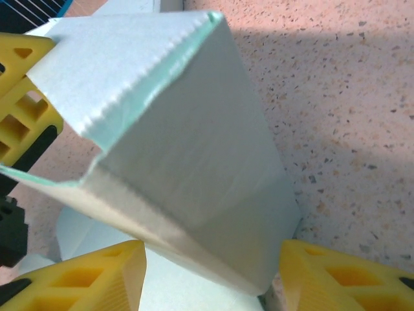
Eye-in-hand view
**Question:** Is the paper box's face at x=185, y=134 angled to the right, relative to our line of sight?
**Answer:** Yes

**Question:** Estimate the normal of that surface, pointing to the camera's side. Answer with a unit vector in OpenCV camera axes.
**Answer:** [0.71, 0.28, -0.65]

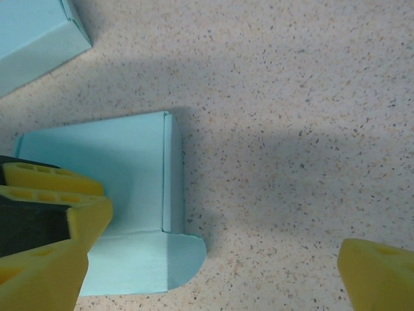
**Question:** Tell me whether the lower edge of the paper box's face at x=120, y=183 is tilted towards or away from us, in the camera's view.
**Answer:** Towards us

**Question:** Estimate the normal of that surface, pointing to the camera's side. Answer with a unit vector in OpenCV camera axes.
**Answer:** [-0.19, -0.35, -0.92]

